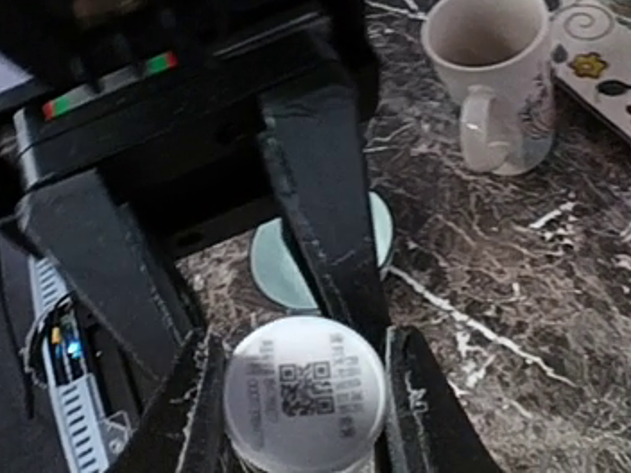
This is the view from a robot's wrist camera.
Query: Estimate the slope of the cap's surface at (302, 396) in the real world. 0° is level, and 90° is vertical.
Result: 21°
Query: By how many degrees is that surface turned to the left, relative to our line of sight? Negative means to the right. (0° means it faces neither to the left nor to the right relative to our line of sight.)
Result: 4
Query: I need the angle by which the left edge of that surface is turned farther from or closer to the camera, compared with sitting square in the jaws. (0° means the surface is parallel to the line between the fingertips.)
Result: farther from the camera by 3°
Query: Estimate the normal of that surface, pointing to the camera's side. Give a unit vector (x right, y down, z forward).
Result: [-0.04, -0.35, -0.94]
